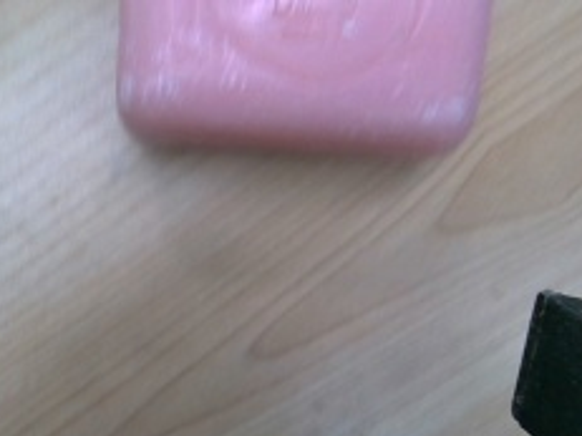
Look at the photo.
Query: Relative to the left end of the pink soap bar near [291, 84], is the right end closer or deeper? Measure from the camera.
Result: deeper
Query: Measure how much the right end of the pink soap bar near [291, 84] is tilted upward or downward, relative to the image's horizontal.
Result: up by 1 degree
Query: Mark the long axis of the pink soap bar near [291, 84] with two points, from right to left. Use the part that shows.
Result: [480, 82] and [118, 86]
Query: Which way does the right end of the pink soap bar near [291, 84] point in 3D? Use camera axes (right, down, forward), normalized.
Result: [0.99, 0.01, 0.15]
